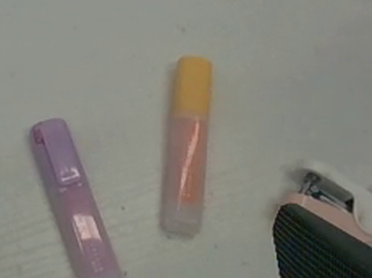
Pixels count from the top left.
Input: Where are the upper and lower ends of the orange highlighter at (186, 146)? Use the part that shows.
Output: (192, 57) and (181, 234)
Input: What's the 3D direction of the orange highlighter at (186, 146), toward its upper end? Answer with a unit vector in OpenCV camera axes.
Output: [0.06, -0.94, 0.33]
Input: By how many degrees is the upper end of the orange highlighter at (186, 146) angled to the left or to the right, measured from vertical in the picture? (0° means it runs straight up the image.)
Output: 4 degrees right.
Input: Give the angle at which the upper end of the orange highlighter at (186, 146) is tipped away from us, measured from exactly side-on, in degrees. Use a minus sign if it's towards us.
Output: 19
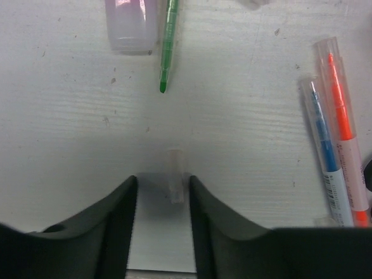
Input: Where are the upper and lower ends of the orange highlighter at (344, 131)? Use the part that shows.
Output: (326, 39) and (363, 226)
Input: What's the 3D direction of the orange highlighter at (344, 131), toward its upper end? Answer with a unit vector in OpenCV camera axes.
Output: [-0.37, -0.89, -0.27]
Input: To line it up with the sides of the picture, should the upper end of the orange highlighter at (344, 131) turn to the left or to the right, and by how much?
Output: Turn it 11 degrees right.
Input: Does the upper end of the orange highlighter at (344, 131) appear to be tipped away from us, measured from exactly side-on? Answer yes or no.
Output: No.
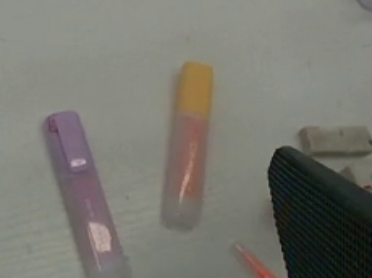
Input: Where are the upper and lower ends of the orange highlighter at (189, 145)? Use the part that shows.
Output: (199, 62) and (179, 229)
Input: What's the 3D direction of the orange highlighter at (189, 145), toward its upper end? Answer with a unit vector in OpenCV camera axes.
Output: [0.12, -0.92, 0.38]
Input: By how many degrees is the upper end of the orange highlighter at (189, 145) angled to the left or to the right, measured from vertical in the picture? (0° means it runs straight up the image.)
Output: 7 degrees right.
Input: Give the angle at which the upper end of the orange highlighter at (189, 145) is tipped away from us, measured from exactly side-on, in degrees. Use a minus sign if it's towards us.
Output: 22
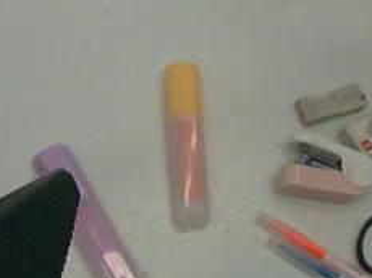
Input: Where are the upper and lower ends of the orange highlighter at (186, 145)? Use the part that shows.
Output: (181, 63) and (192, 229)
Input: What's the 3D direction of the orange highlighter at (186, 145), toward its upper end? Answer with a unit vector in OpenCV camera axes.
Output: [-0.07, -0.94, 0.33]
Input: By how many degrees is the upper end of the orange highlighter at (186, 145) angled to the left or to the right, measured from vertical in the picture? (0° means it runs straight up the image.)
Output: 4 degrees left.
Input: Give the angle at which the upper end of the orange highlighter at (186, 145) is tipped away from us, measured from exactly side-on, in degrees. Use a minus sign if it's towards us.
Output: 19
